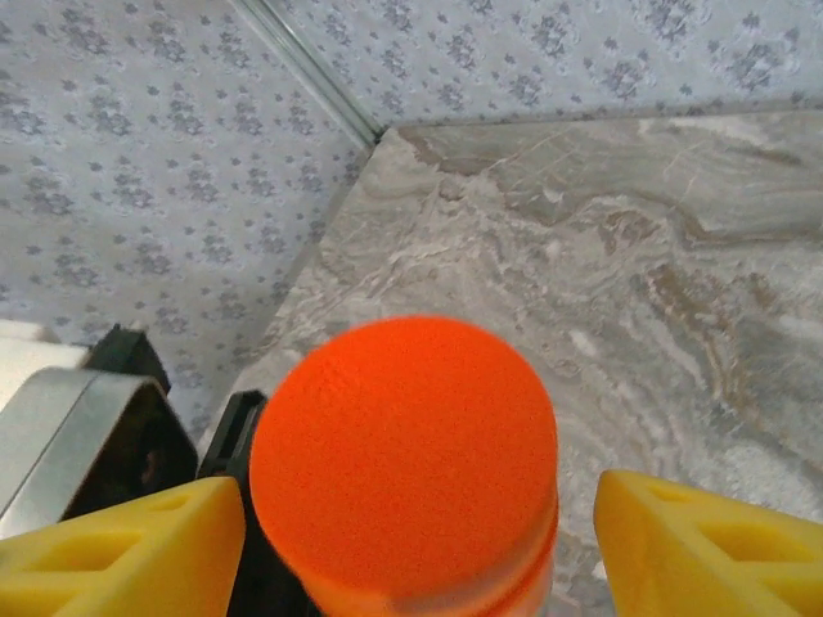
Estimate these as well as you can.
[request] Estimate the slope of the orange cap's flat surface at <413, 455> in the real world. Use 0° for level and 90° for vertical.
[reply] 30 degrees
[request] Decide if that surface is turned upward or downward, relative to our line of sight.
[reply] Up
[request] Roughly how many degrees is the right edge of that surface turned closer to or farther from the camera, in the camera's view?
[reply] 4 degrees closer
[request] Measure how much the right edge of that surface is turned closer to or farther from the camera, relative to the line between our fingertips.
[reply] 3 degrees closer
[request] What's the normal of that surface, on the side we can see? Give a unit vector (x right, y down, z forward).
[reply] x=-0.07, y=-0.65, z=-0.75
